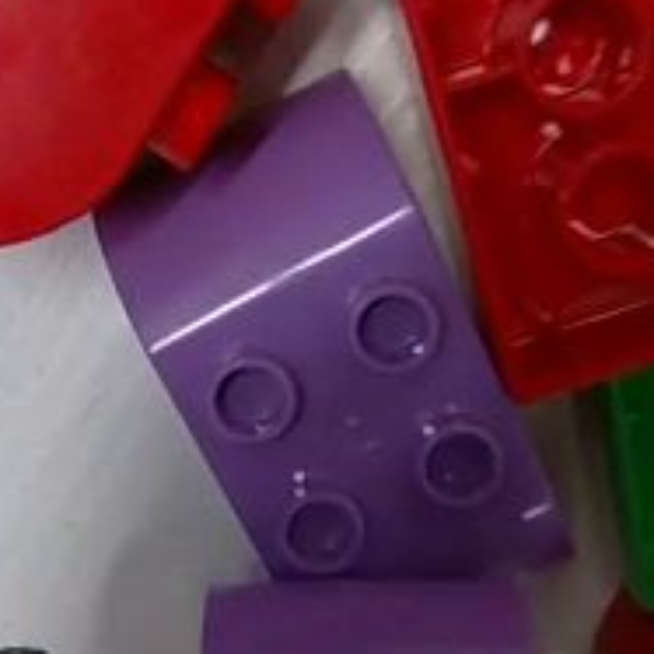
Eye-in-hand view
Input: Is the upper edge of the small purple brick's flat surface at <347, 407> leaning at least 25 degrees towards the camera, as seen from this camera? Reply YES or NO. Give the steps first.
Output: Normal (right, down, forward): [0.04, 0.18, -0.98]
Result: NO
